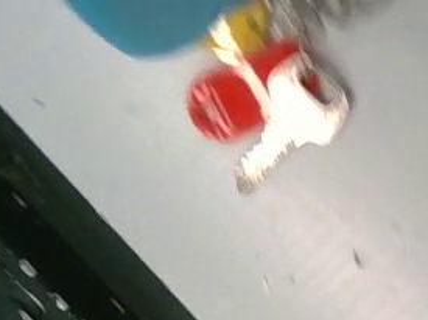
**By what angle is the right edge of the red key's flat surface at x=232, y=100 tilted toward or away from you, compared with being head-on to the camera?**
24 degrees toward me

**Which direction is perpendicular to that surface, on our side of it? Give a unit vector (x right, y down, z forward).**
x=-0.44, y=0.13, z=-0.89

